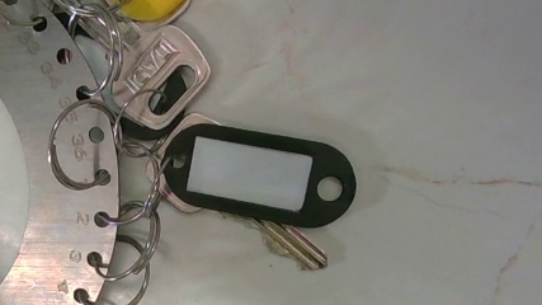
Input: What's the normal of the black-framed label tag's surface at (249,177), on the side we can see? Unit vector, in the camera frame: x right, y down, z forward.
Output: x=0.00, y=0.07, z=-1.00
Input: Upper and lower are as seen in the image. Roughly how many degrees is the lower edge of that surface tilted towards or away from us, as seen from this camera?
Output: 7 degrees away
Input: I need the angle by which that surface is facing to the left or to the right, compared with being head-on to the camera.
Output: 3 degrees left
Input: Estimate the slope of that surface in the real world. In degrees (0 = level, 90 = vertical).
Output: 1 degree
